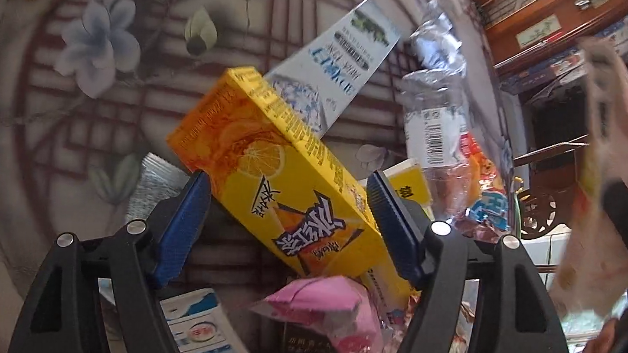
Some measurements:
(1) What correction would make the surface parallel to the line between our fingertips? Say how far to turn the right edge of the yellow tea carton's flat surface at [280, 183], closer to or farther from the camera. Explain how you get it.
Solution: Normal (right, down, forward): (-0.11, 0.44, -0.89)
Line between the fingertips: (0.99, -0.01, 0.11)
Result: Turn it 12° farther from the camera.
